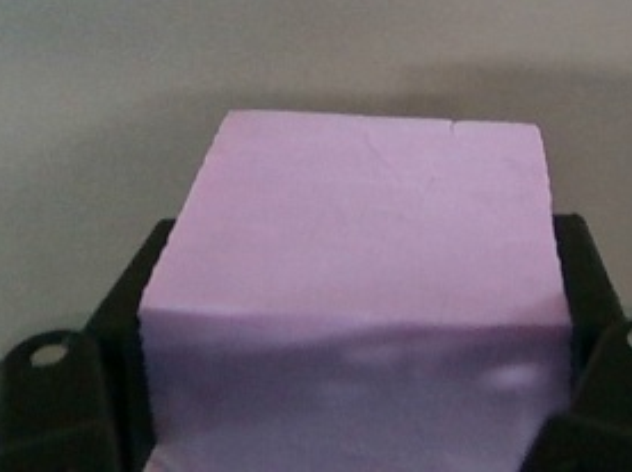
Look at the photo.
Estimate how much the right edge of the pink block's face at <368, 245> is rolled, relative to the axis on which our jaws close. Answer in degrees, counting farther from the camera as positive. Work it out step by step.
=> Normal (right, down, forward): (-0.02, -0.83, -0.56)
Line between the fingertips: (0.99, 0.01, -0.12)
Result: 2
